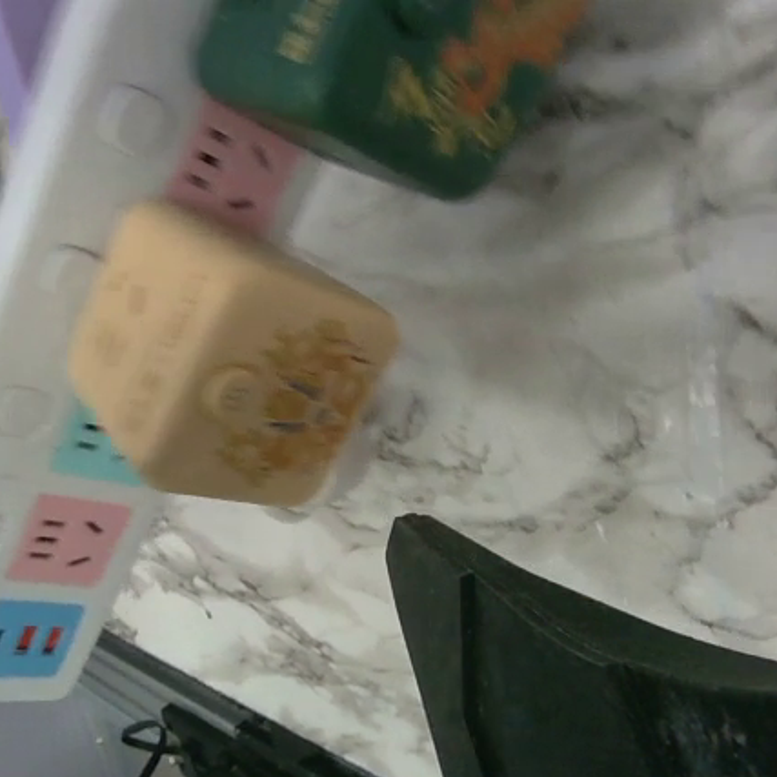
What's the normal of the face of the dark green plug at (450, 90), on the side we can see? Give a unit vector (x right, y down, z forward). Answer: [0.52, 0.48, -0.70]
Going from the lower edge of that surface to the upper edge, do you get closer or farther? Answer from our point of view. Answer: closer
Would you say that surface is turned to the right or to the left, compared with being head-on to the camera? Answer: right
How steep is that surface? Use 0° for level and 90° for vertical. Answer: 68 degrees
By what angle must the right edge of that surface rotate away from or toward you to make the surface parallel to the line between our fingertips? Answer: turn it 20 degrees toward me
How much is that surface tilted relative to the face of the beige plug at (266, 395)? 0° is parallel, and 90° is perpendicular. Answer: 4 degrees
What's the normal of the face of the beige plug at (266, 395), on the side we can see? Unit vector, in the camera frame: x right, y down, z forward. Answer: [0.57, 0.43, -0.70]
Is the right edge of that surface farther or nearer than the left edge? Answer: farther
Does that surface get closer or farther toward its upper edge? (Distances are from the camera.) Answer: closer
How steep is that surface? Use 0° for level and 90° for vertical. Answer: 71 degrees
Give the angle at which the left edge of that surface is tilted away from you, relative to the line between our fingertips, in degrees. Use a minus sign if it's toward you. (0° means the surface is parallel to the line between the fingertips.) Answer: -23
